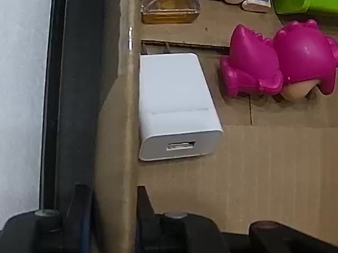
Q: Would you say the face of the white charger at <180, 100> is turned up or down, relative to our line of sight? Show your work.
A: Normal (right, down, forward): (0.26, -0.43, -0.87)
Result: up
